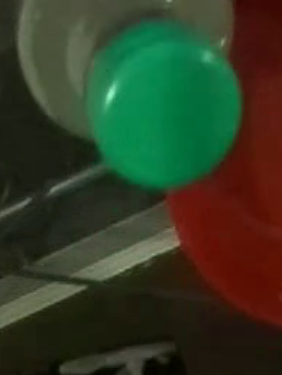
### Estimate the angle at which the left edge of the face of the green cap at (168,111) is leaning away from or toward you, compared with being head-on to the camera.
7° toward me

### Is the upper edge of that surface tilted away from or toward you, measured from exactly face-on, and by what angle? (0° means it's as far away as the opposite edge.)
14° toward me

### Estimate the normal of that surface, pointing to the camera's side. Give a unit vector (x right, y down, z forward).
(0.10, 0.29, -0.95)

